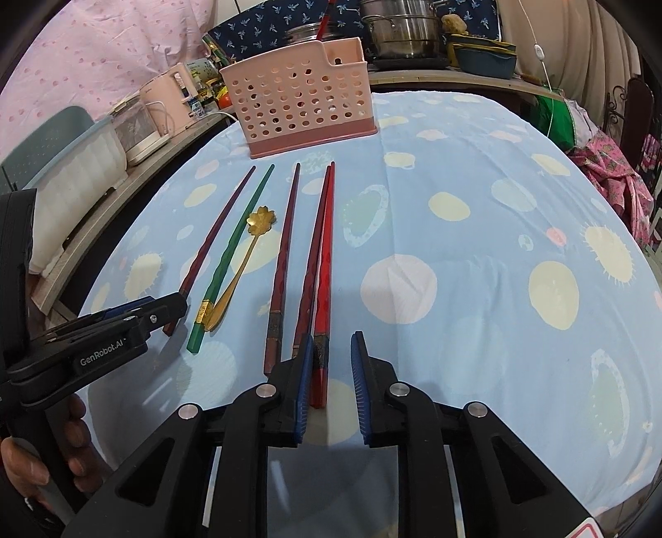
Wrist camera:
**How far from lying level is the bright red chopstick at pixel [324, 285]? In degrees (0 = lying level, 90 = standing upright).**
1°

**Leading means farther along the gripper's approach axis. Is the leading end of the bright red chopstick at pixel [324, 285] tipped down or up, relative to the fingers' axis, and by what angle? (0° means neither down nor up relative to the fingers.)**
up by 36°

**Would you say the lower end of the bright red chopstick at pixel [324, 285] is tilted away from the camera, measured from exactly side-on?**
no

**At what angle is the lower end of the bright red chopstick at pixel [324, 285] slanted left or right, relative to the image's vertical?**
left by 3°

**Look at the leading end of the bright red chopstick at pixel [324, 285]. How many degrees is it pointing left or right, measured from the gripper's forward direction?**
right by 2°

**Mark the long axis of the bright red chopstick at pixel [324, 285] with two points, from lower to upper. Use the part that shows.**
[318, 408] and [332, 161]

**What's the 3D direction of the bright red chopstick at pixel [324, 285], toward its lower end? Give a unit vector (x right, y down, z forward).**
[-0.03, 0.75, -0.66]

